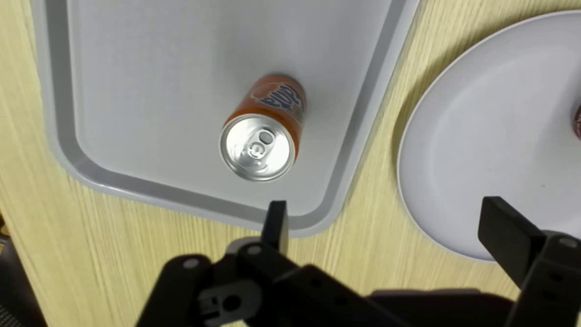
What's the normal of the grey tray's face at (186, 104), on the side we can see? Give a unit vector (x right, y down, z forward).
x=-0.11, y=0.47, z=-0.88
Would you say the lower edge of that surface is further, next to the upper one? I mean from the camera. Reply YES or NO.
YES
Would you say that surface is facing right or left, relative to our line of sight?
Left
